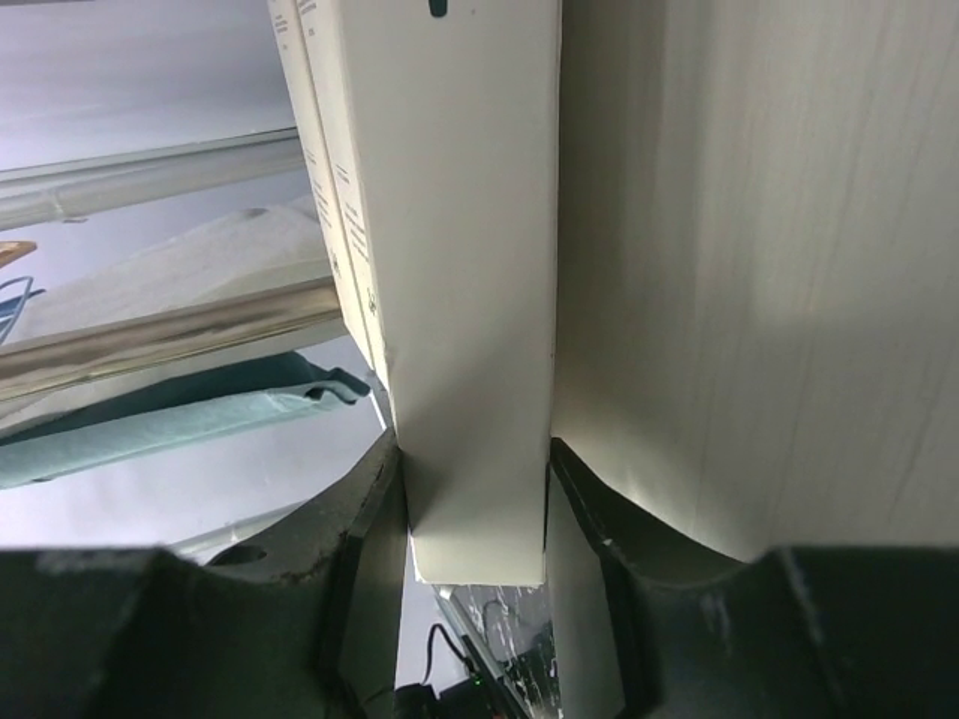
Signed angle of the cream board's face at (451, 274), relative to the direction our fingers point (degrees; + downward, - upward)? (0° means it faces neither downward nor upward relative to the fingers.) -20
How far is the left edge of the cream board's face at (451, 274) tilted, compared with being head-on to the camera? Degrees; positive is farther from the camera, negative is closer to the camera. 7
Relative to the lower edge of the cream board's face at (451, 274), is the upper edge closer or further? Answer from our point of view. Closer
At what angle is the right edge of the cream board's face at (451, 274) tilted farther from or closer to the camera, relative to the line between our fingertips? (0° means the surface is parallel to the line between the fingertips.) 4 deg closer
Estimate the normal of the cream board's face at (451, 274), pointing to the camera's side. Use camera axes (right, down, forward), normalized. (-0.07, 0.49, -0.87)
